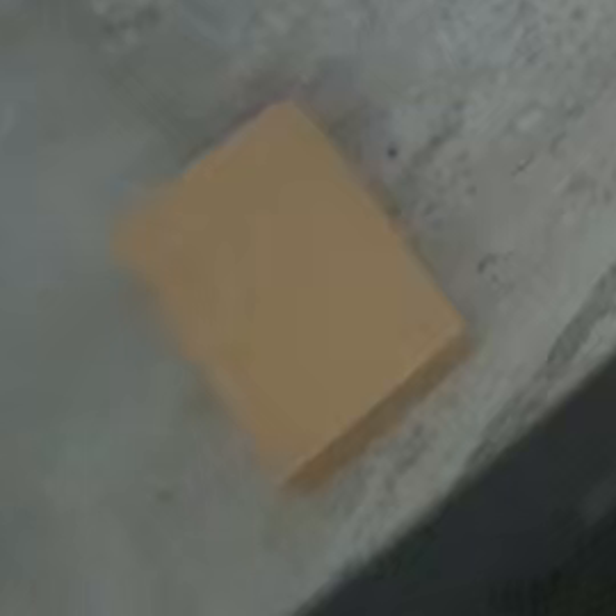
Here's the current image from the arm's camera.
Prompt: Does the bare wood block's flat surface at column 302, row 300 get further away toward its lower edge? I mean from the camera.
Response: Nope.

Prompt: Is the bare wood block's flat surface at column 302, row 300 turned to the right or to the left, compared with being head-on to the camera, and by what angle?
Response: 19° left.

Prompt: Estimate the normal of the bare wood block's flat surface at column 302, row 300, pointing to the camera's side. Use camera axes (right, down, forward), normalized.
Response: [-0.32, -0.22, -0.92]

